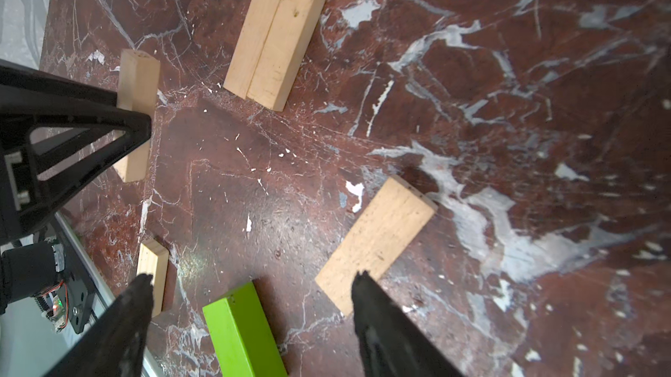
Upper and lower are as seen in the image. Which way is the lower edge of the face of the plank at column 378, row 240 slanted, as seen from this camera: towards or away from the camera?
away
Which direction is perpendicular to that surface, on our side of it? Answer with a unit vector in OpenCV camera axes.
[-0.38, 0.14, -0.92]
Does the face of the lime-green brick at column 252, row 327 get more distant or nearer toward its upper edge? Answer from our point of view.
more distant
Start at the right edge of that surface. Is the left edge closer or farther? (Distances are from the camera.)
closer
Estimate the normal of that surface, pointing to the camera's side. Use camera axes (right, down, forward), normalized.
[0.79, -0.45, -0.42]
